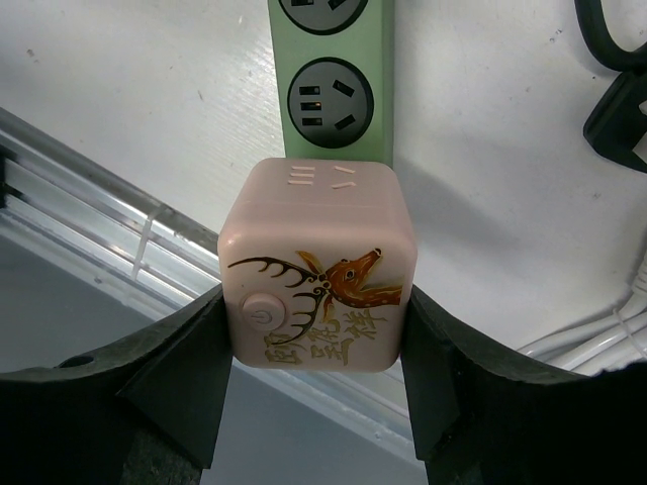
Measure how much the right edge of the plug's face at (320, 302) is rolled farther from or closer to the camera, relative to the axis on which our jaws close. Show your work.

Normal (right, down, forward): [-0.04, 0.53, -0.85]
Line between the fingertips: [1.00, 0.00, -0.03]
Result: 1° closer

